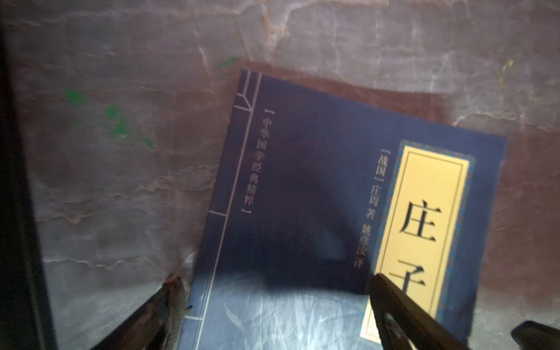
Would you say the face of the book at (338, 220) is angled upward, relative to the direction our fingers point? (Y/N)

Y

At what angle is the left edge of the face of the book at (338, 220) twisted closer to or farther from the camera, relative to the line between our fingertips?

farther by 2 degrees

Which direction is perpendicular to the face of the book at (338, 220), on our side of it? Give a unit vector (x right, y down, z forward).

x=-0.03, y=-0.02, z=-1.00

